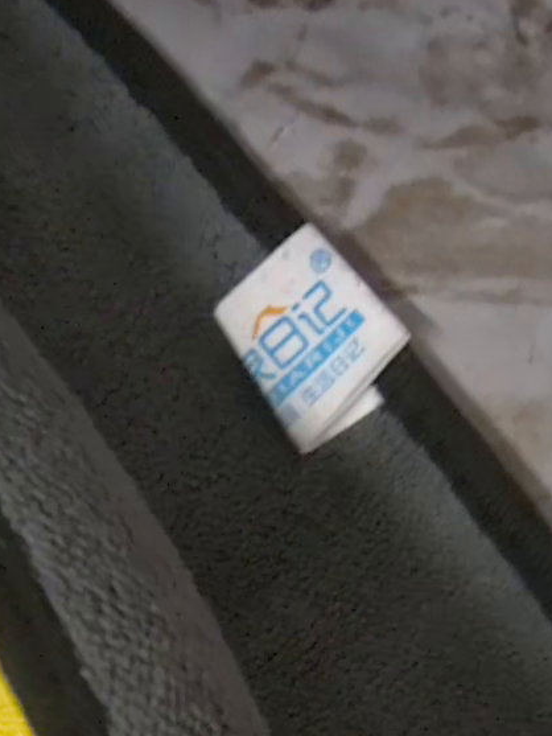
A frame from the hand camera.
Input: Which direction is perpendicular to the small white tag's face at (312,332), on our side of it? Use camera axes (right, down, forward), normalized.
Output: [-0.18, -0.28, -0.94]
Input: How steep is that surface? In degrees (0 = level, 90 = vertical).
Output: 5 degrees.
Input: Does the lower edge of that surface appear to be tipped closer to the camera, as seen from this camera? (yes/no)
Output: Yes.
